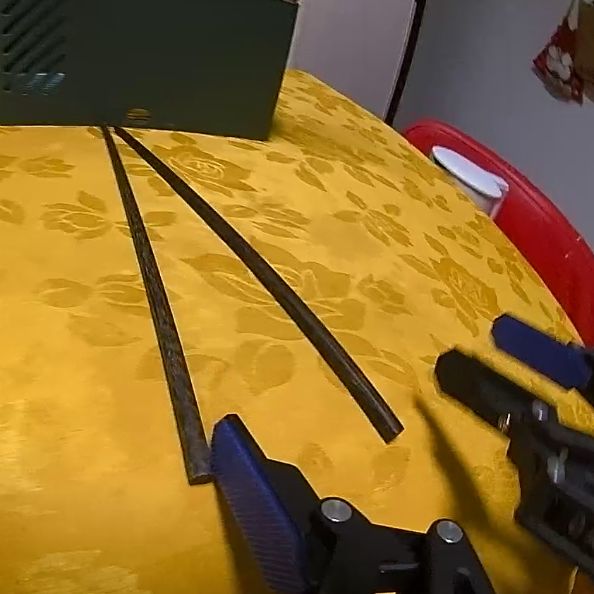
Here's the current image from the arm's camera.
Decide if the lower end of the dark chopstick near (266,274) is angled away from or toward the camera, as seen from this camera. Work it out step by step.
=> Ends: lower (396,437); upper (114,128)
Axis, upper to lower (right, down, forward): x=0.62, y=0.66, z=-0.42
Result: toward the camera
